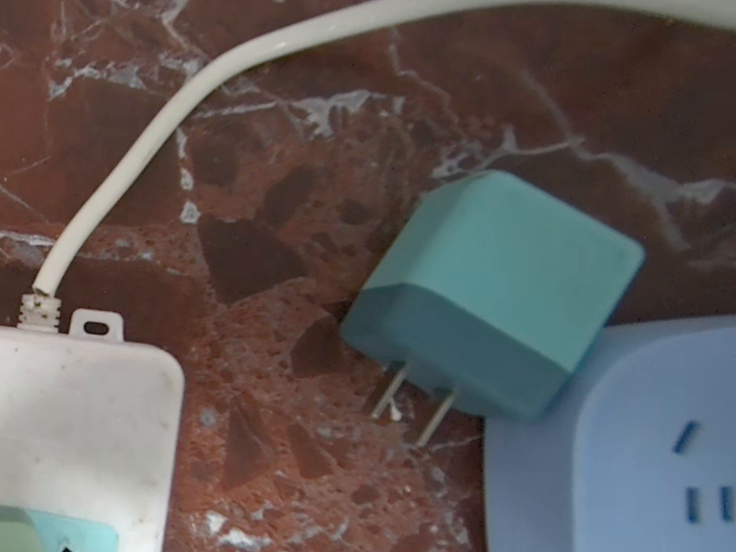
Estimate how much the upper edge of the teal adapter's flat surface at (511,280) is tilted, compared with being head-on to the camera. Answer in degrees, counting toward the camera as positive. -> -9
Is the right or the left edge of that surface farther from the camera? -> the right edge
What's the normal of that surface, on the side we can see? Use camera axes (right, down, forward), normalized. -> x=0.48, y=-0.14, z=-0.87
